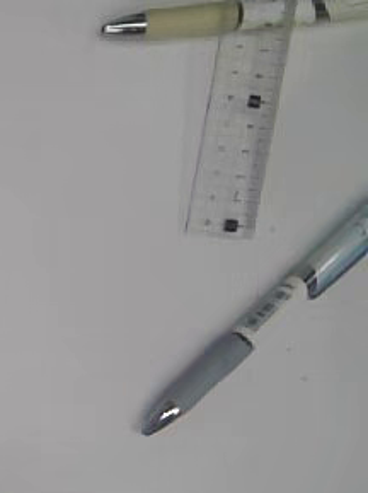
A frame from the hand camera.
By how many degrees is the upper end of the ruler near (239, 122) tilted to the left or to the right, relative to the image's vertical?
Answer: 12° right.
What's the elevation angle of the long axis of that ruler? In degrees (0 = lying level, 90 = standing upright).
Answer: 0°.
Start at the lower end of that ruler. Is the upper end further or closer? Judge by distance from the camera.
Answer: Further.
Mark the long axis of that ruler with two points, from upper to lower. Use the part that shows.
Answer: (265, 0) and (215, 235)
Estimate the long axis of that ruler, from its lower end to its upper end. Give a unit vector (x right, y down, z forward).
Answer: [0.16, -0.97, 0.18]
